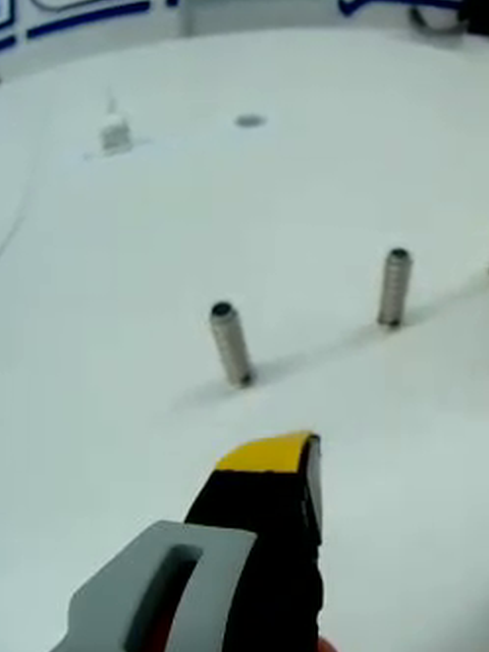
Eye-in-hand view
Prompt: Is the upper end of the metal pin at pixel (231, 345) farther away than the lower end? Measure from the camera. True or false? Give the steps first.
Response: Ends: upper (219, 302); lower (244, 387)
Axis, lower to upper (right, down, forward): (-0.14, -0.65, -0.75)
Result: False.

